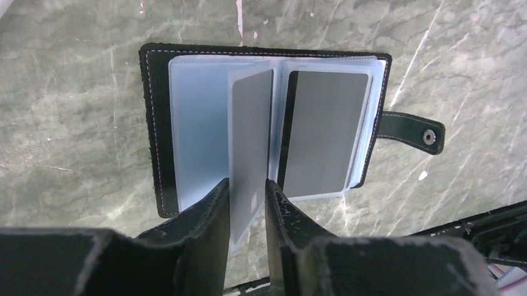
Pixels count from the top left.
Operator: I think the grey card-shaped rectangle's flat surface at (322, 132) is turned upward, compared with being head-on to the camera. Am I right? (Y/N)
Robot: N
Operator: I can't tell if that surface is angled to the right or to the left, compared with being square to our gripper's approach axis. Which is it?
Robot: To the right
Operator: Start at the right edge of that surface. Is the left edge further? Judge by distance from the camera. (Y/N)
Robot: N
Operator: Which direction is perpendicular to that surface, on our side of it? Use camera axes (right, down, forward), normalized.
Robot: [0.31, 0.39, -0.87]
